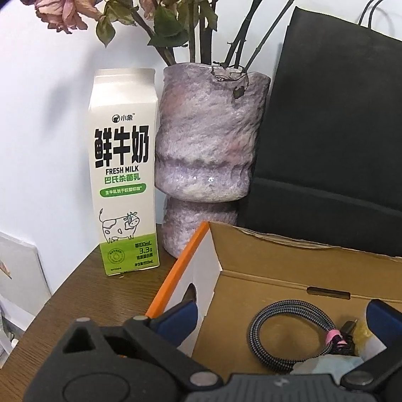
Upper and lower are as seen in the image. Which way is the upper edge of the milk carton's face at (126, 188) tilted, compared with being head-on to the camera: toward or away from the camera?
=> toward the camera
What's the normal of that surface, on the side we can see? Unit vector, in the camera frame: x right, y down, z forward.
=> x=0.33, y=0.38, z=-0.87
